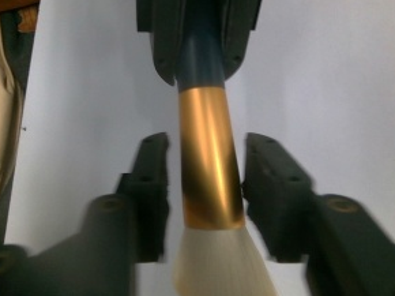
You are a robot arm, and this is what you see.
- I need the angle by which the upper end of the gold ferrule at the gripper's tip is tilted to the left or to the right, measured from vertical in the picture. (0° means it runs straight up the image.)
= 7 degrees left
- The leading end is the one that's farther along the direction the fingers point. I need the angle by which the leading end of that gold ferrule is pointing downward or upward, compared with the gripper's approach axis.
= 60 degrees up
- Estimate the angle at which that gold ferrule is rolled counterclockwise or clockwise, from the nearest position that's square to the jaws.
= 7 degrees CCW
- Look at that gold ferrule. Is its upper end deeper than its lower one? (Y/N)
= Y
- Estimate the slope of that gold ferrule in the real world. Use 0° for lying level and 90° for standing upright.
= 6 degrees
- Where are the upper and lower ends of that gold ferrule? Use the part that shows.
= (200, 87) and (218, 230)
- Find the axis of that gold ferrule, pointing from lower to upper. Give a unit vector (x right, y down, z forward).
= (-0.12, -0.98, 0.17)
